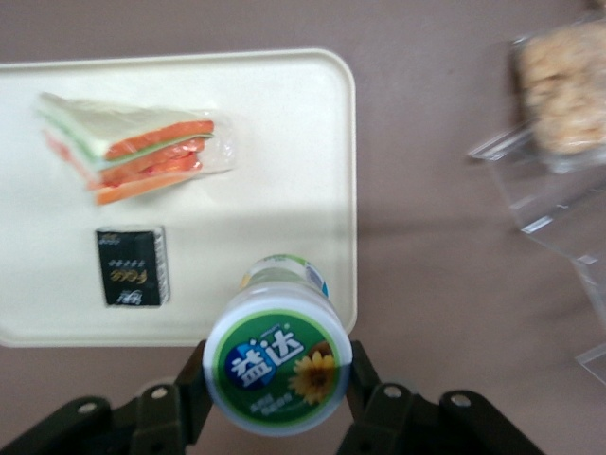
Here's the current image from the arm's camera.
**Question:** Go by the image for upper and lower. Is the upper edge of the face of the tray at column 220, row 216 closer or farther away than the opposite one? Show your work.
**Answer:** Normal (right, down, forward): x=-0.05, y=0.21, z=-0.98
Result: Closer.

